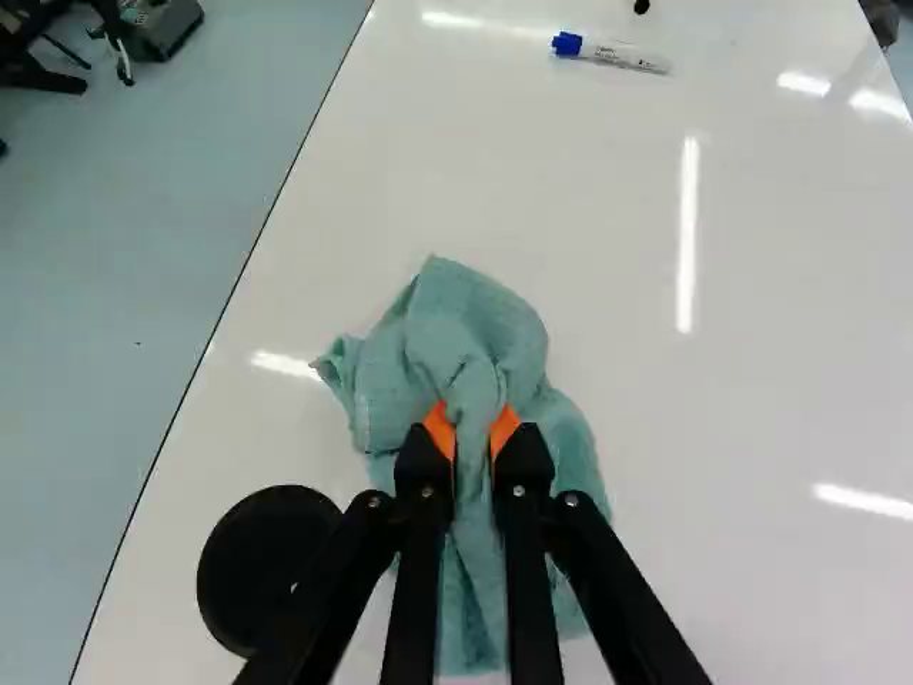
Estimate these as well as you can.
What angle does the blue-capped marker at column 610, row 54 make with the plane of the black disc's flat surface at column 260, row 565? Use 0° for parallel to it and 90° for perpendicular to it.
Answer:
3°
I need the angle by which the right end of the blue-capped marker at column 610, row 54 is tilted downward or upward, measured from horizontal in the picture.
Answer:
11° downward
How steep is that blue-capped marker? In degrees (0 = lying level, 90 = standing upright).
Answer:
3°
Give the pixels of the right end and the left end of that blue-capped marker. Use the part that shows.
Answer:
column 672, row 66 and column 551, row 42
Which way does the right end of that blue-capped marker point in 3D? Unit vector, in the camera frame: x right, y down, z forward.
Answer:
x=0.99, y=0.16, z=-0.03
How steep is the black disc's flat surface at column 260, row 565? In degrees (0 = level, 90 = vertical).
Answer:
0°
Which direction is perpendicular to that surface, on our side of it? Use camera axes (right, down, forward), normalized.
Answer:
x=-0.03, y=-0.37, z=-0.93
